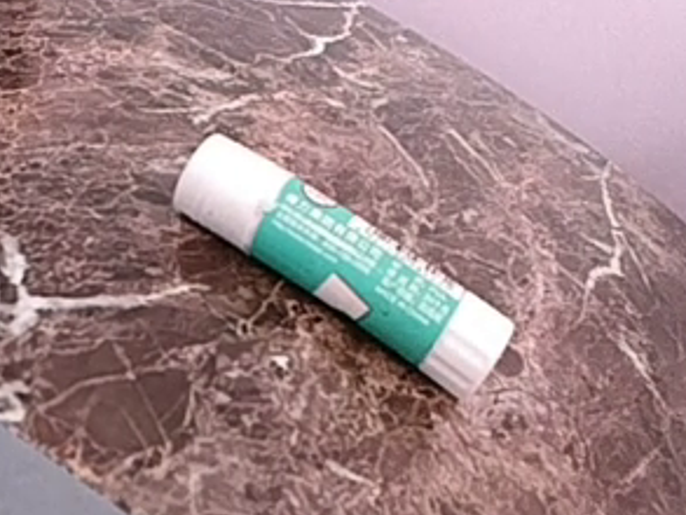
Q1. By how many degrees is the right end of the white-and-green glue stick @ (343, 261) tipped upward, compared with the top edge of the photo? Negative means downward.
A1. -34

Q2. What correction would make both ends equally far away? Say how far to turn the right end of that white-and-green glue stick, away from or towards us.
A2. Turn it 5° away from us

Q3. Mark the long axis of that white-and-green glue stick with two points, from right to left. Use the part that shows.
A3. (491, 370) and (188, 162)

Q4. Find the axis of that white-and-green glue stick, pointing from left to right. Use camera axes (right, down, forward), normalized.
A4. [0.83, 0.55, -0.09]

